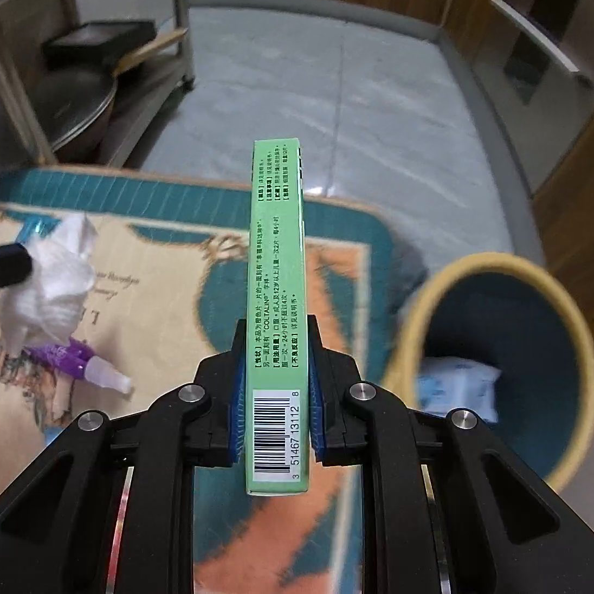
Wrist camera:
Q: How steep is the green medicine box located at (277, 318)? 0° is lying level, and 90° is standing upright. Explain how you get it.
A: Ends: lower (275, 496); upper (279, 138)
Axis, upper to lower (right, down, forward): [0.01, 0.96, -0.27]
Up: [0.07, -0.38, -0.92]
Result: 7°.
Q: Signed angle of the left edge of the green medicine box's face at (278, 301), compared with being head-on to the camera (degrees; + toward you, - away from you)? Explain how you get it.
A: Normal (right, down, forward): [-0.04, -0.27, -0.96]
Result: -6
